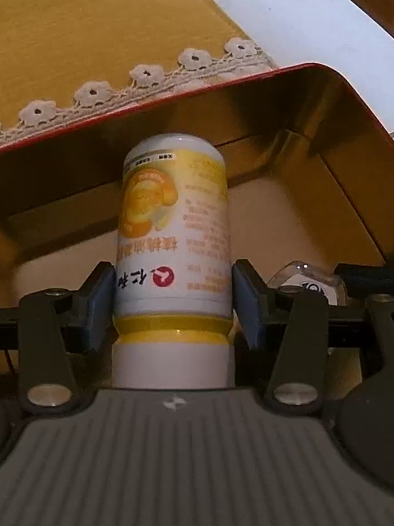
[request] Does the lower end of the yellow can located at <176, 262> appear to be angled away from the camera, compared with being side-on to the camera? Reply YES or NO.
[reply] NO
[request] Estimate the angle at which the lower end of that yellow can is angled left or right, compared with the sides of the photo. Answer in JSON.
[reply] {"direction": "right", "degrees": 1}
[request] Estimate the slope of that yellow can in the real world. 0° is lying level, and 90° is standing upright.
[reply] 4 degrees
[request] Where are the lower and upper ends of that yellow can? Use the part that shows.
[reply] <178, 389> and <173, 134>
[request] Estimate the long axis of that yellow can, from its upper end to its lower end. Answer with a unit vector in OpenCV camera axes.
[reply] [0.04, 0.92, -0.38]
